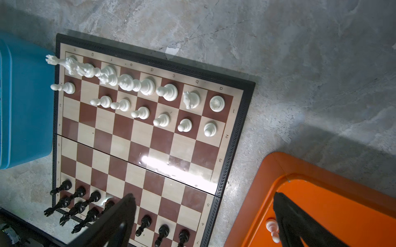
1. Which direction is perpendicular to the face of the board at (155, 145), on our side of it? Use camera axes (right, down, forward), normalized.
(-0.23, 0.16, -0.96)
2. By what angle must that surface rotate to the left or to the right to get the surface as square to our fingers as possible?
Turn it right by 12°
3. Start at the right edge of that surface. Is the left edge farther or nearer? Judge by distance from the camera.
Farther
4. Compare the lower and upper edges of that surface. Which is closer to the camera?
Upper
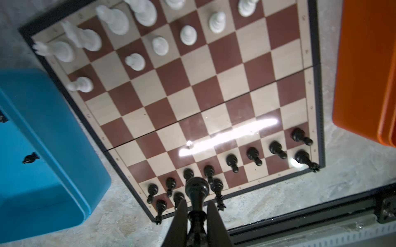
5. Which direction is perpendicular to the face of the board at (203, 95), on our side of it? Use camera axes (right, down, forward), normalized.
(0.04, 0.34, -0.94)
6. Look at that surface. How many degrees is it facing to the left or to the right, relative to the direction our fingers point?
0°
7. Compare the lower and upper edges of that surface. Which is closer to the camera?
Upper
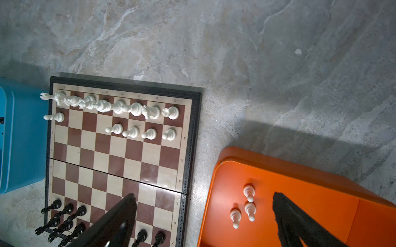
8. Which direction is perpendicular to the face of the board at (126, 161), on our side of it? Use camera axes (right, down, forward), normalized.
(-0.24, 0.05, -0.97)
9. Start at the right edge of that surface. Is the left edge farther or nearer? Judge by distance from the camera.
Farther
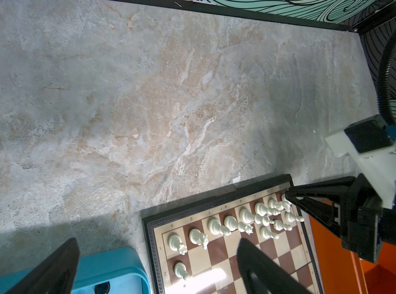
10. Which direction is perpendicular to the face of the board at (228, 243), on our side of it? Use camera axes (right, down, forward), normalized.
(0.51, -0.19, -0.84)
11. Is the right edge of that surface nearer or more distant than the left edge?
More distant
